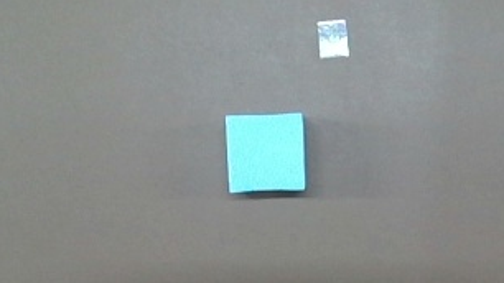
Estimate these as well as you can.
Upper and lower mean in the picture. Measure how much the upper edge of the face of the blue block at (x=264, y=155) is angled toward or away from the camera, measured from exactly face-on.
2 degrees toward the camera
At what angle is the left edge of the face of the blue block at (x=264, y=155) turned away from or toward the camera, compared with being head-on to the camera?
5 degrees away from the camera
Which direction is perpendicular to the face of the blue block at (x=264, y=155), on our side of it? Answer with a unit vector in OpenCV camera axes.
[-0.10, 0.01, -0.99]
